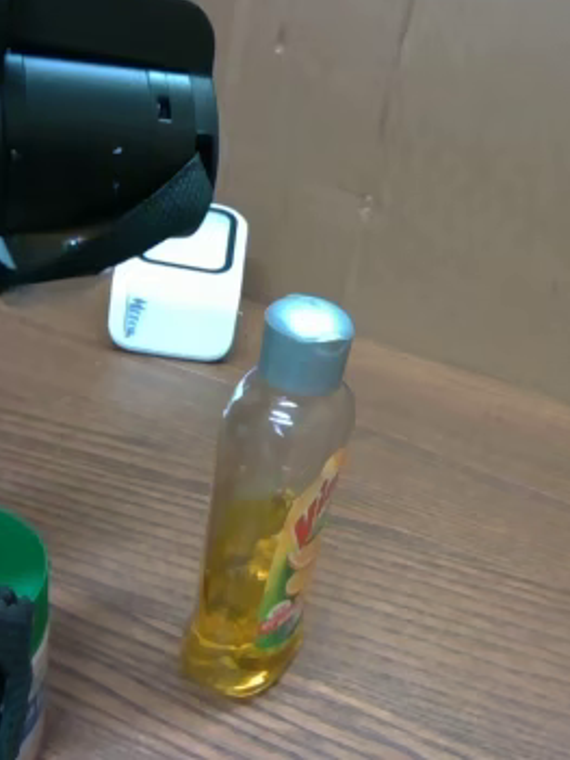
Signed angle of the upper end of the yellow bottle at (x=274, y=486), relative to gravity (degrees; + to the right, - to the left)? -1
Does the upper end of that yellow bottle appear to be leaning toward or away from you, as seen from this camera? Toward me
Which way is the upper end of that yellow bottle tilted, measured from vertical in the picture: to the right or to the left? To the right
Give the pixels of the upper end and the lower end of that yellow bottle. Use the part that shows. (x=311, y=297) and (x=234, y=696)
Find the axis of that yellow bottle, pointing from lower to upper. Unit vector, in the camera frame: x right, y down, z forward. x=0.17, y=-0.91, z=-0.38
